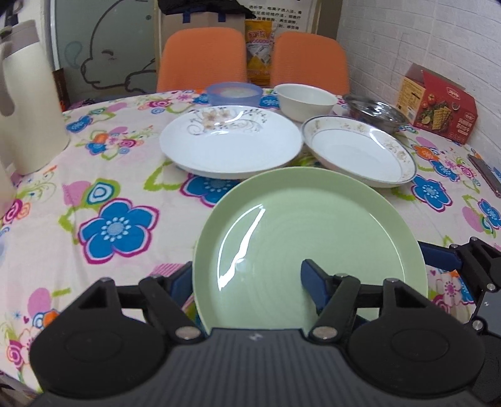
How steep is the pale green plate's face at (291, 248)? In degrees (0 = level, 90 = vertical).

14°

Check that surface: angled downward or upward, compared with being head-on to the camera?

Up

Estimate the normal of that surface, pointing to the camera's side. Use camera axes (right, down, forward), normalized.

(0.05, -0.51, -0.86)

